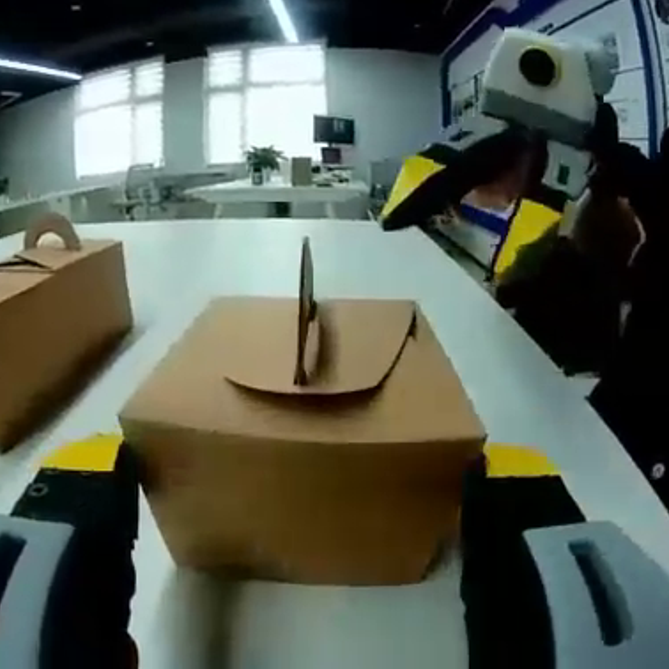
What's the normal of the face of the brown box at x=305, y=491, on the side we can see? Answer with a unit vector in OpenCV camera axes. [0.00, 0.43, -0.90]
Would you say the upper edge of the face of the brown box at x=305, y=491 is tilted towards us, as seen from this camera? Yes
